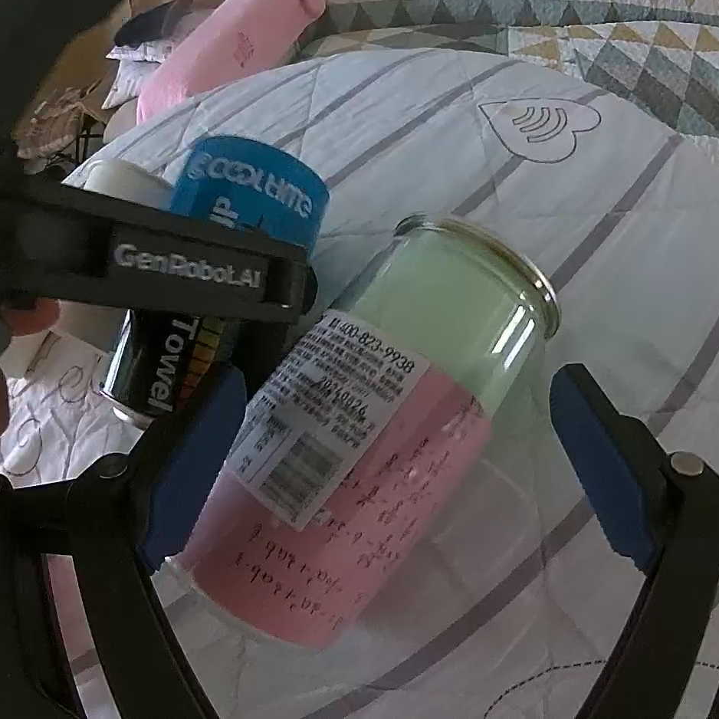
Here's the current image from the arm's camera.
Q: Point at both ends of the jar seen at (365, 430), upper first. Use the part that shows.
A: (489, 232) and (232, 616)
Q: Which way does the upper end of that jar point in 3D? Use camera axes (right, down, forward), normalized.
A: [0.55, -0.81, 0.21]
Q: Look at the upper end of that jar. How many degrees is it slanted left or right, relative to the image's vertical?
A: 34 degrees right
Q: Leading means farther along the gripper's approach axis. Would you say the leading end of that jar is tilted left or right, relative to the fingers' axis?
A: Right
